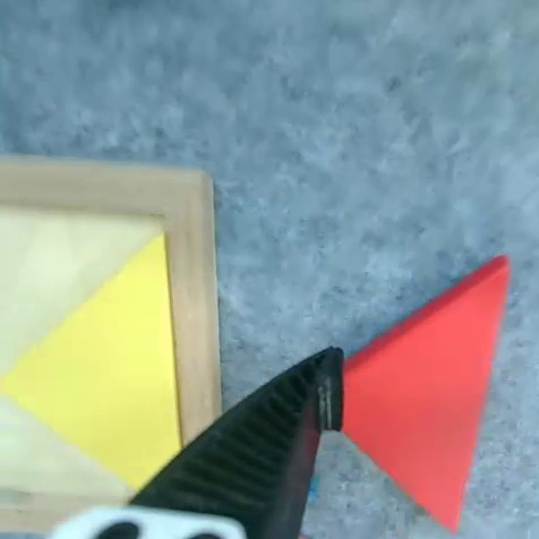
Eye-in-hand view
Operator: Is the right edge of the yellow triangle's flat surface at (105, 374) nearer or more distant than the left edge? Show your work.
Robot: Normal (right, down, forward): (-0.17, 0.38, -0.91)
Result: nearer
